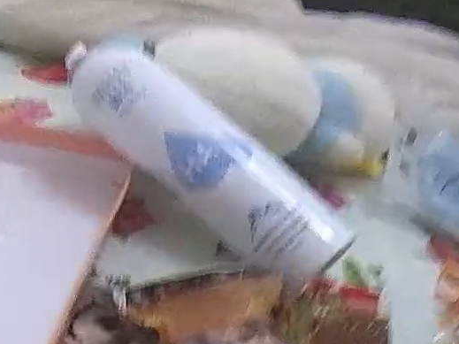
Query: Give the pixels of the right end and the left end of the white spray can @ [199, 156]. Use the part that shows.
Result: [323, 271] and [72, 51]
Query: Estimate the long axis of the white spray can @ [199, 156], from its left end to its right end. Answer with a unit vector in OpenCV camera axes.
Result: [0.69, 0.66, -0.29]
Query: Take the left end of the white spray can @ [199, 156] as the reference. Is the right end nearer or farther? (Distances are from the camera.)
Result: Nearer
